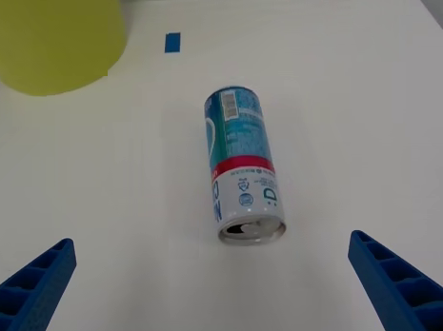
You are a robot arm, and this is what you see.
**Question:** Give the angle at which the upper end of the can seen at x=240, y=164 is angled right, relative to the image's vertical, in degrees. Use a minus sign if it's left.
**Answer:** -8

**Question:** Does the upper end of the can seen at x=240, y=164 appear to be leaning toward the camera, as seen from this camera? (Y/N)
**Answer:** N

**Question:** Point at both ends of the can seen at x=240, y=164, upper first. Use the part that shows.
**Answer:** x=229, y=86 and x=251, y=244

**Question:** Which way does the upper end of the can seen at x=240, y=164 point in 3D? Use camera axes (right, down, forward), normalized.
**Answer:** (-0.09, -0.86, 0.51)

